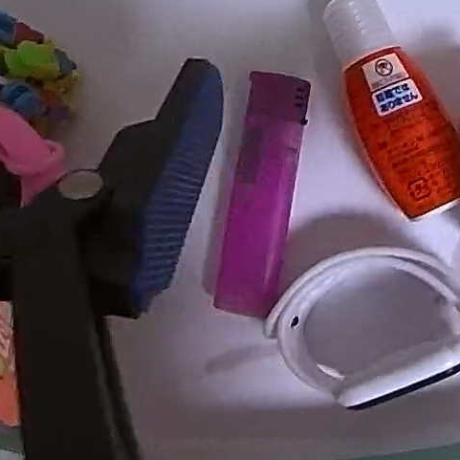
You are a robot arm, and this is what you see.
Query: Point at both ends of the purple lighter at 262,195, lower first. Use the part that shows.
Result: 245,315 and 281,73
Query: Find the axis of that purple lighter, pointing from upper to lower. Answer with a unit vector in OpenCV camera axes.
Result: x=-0.16, y=0.98, z=0.12
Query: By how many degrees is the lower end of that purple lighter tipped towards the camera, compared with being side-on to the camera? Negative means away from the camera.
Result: -3
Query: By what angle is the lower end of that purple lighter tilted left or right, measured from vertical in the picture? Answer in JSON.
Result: {"direction": "left", "degrees": 9}
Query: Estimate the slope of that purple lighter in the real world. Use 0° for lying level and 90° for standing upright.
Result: 3 deg
